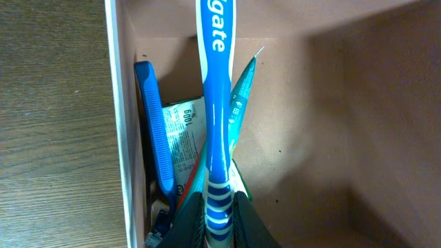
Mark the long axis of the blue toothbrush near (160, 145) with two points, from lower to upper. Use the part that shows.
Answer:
(177, 230) and (144, 61)
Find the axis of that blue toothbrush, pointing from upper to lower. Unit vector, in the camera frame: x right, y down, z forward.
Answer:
x=0.20, y=0.98, z=-0.03
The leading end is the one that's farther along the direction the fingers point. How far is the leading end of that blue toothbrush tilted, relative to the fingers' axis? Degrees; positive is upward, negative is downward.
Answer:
62
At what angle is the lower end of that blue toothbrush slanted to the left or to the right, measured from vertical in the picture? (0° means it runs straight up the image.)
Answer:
to the right by 11°
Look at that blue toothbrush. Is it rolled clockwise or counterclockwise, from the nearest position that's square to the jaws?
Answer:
counterclockwise
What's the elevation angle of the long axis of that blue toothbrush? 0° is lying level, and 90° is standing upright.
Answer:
6°
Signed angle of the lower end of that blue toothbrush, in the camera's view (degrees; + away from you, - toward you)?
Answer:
0
